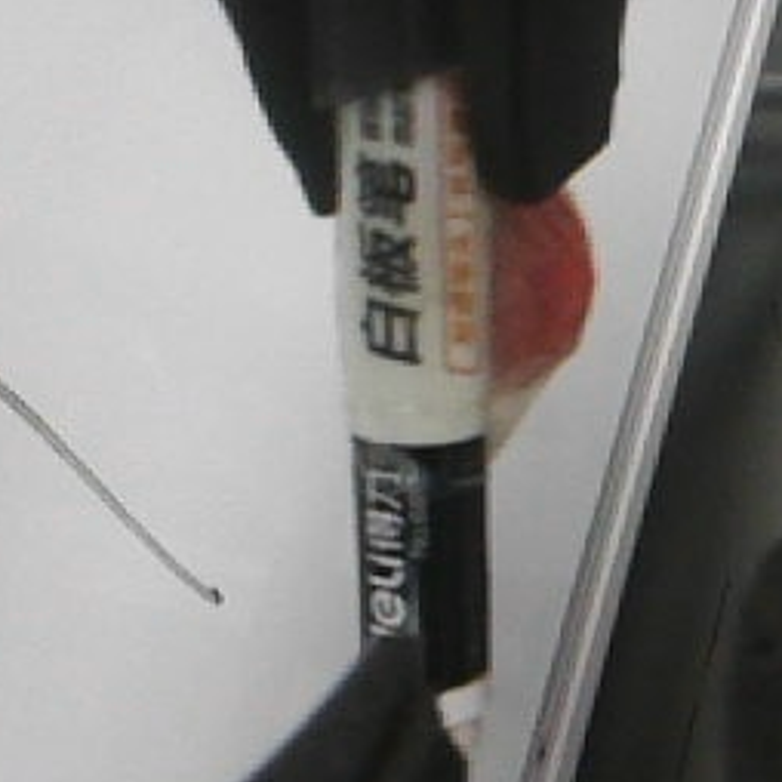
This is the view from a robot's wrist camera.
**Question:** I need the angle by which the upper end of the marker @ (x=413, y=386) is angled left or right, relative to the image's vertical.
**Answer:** left by 2°

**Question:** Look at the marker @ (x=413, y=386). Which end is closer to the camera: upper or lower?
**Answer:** upper

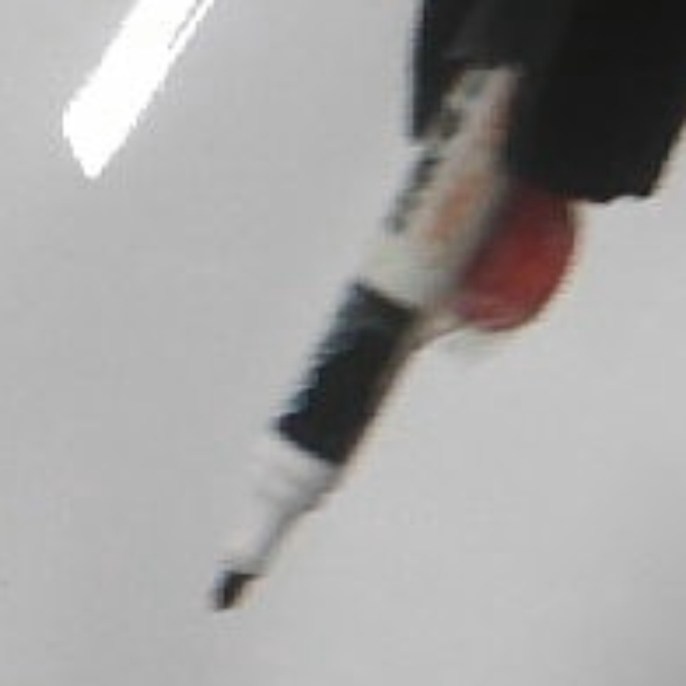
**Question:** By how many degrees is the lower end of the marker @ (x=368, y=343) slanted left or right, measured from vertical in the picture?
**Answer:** left by 28°

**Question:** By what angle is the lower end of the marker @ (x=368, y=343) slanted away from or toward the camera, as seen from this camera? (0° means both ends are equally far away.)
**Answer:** away by 12°

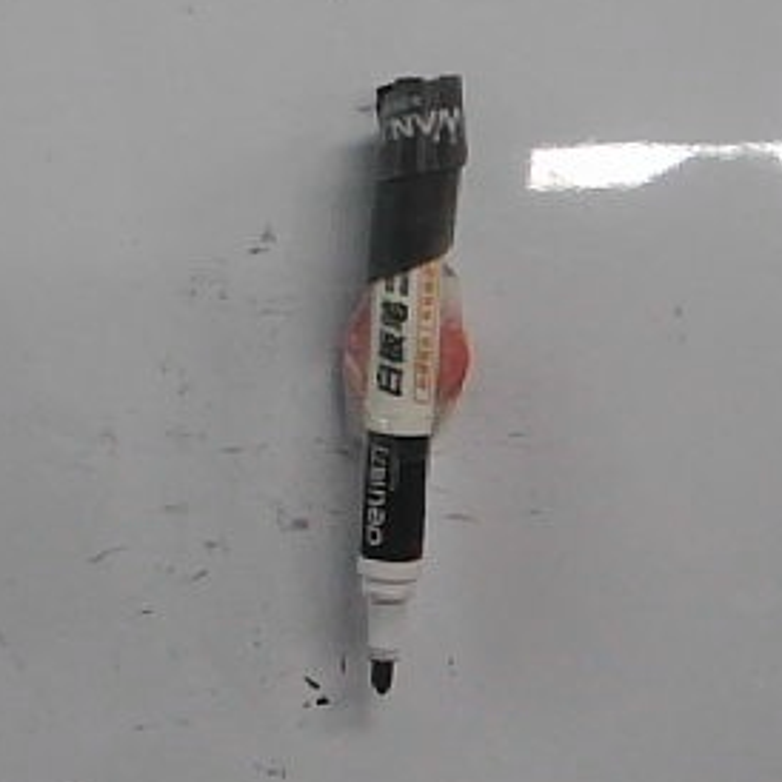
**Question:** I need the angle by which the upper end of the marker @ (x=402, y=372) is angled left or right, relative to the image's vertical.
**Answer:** right by 4°

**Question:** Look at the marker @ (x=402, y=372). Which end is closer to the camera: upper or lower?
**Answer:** upper

